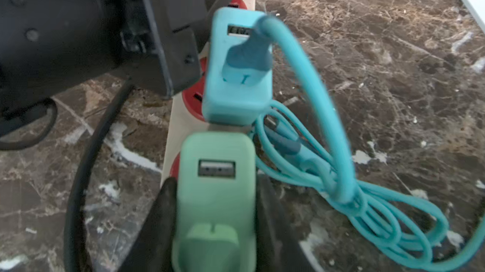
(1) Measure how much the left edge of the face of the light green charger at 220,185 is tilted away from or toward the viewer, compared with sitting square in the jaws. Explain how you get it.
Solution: Normal (right, down, forward): (0.12, 0.03, -0.99)
Line between the fingertips: (0.99, -0.01, 0.10)
Result: 1 degree toward
